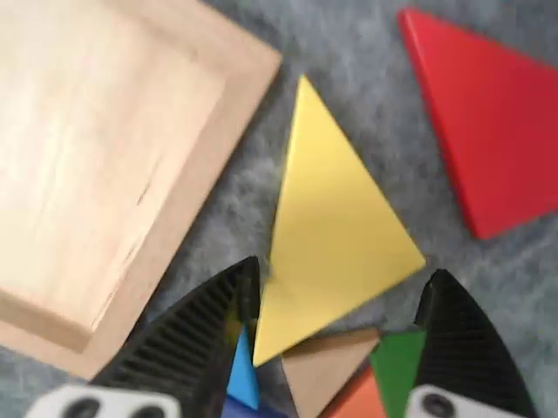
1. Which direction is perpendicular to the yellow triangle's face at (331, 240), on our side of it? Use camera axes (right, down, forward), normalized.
(0.00, 0.36, -0.93)
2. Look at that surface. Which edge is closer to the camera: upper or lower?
upper
